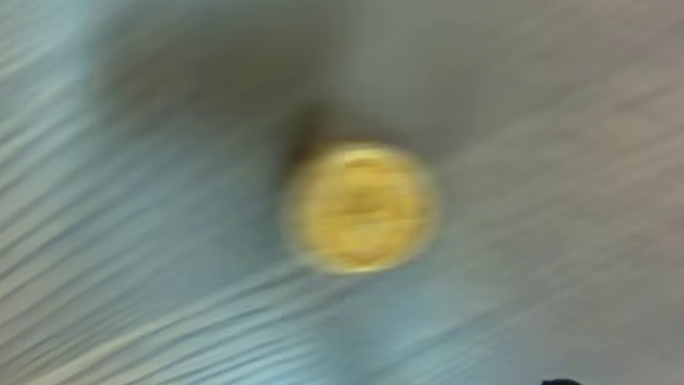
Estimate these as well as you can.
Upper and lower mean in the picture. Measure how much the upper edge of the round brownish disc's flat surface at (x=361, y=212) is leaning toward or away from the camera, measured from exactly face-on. 18 degrees toward the camera
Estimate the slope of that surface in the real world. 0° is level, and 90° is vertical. 2 degrees
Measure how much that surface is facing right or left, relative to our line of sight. 12 degrees right
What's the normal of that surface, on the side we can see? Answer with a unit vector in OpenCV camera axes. x=0.17, y=0.27, z=-0.95
